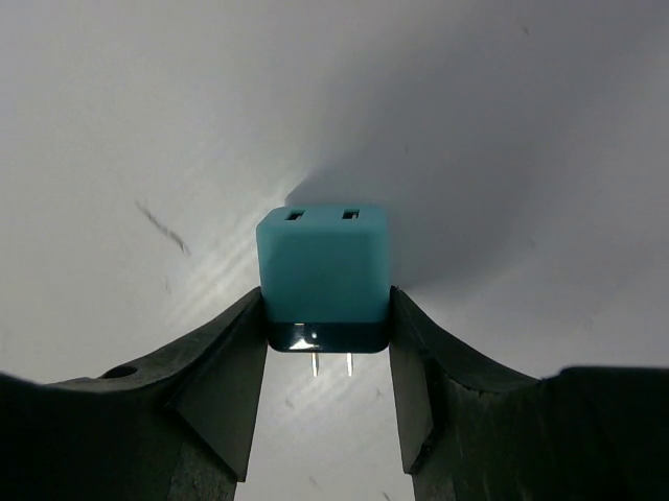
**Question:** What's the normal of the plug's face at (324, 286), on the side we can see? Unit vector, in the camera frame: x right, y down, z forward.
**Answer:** (-0.09, 0.33, -0.94)

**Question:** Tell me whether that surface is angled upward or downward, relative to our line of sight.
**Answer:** downward

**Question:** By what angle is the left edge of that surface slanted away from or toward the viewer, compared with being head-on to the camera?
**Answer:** away from the viewer by 7°

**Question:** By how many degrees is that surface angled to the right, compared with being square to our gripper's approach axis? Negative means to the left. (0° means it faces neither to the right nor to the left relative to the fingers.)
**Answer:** -4

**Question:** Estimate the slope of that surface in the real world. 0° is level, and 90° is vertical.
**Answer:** 2°

